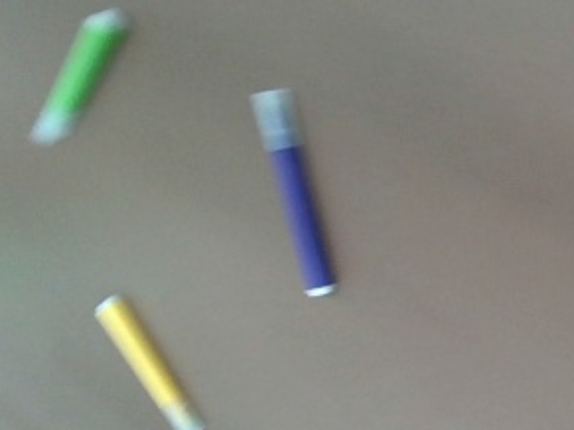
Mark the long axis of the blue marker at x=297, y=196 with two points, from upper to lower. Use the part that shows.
x=268, y=91 and x=324, y=295

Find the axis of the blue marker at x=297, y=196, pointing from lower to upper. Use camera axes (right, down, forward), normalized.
[-0.24, -0.97, -0.08]

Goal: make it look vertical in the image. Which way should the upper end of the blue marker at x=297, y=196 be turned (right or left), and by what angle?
turn it 15° right

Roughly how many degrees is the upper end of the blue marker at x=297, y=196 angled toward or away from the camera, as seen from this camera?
3° toward the camera

